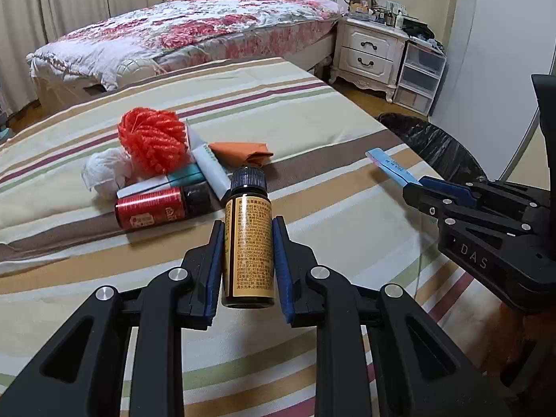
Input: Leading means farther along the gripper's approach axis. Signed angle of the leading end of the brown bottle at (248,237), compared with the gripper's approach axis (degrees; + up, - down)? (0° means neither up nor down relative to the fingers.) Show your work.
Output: Ends: upper (248,167); lower (247,308)
Axis, lower to upper (right, down, forward): (-0.06, -0.88, 0.47)
Fingers: (-0.13, -0.42, 0.90)
Result: 36
